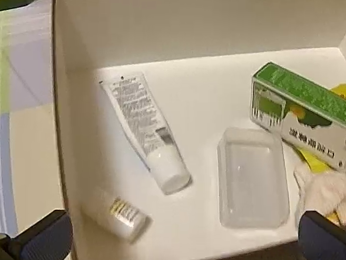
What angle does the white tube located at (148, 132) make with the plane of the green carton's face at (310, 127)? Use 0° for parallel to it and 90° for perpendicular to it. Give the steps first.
Ends: lower (177, 192); upper (119, 72)
Axis, upper to lower (right, down, forward): (0.38, 0.70, -0.61)
Other normal: (-0.70, 0.55, -0.46)
Result: 23 degrees

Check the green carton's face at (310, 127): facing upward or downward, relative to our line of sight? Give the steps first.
Normal (right, down, forward): (-0.70, 0.55, -0.46)
Result: Down

